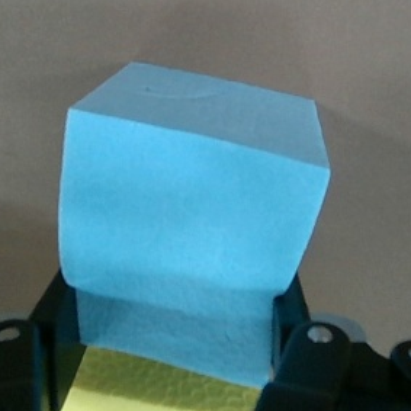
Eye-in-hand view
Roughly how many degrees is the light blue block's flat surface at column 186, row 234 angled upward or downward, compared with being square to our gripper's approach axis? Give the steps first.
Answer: Normal (right, down, forward): x=-0.11, y=0.45, z=-0.88
Fingers: x=0.02, y=-0.28, z=0.96
Result: 11° down
